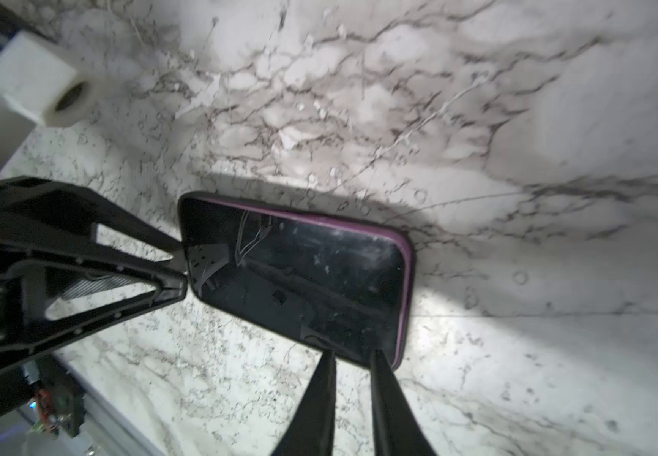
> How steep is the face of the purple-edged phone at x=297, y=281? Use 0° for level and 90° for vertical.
3 deg
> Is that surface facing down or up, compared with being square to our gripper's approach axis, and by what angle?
up by 15 deg
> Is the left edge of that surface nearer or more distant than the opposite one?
more distant
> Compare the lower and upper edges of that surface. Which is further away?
the lower edge
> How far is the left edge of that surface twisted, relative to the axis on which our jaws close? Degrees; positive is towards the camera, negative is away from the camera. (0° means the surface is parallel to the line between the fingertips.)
-23
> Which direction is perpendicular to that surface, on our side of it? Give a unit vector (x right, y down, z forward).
(-0.46, 0.22, -0.86)
